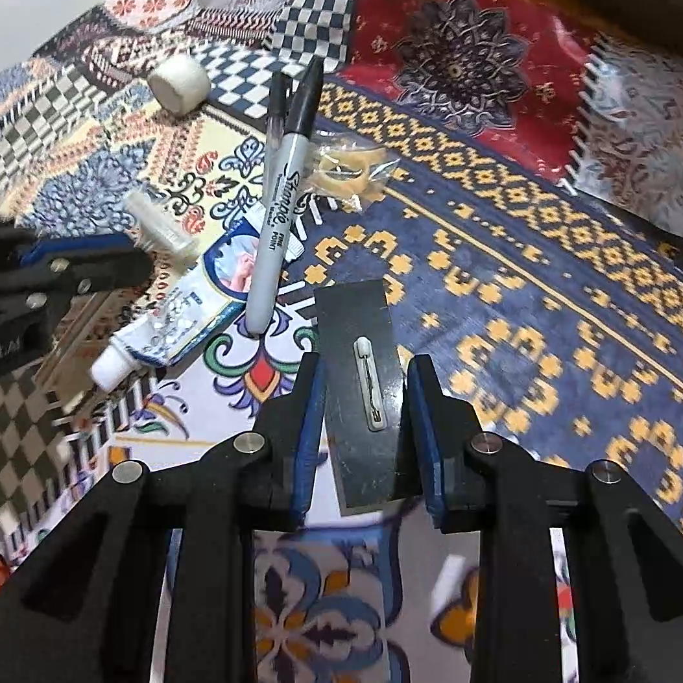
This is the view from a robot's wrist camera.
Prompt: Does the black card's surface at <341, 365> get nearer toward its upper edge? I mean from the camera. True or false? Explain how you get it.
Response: Normal (right, down, forward): [-0.08, -0.40, -0.91]
Result: false

